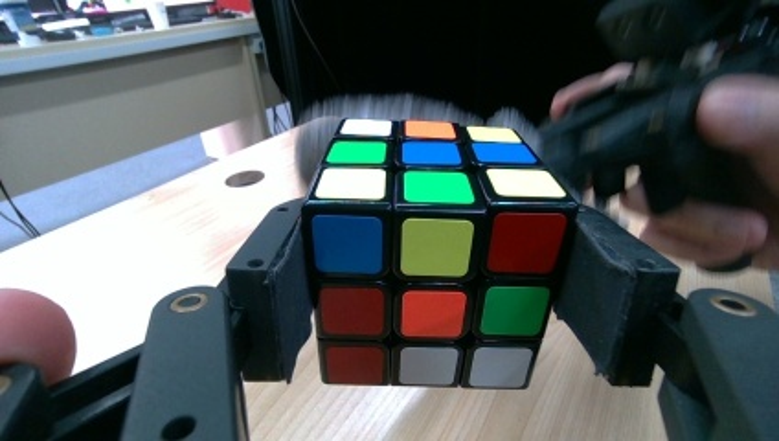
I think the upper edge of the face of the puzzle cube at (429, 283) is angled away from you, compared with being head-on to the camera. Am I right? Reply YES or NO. NO
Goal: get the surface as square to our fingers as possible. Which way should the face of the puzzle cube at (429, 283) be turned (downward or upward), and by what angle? turn it 6 degrees up
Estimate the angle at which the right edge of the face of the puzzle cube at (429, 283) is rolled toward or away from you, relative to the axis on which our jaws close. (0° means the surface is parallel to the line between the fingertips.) 1 degree toward
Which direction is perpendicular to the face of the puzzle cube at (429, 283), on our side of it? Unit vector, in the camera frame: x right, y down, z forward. x=-0.02, y=0.41, z=-0.91
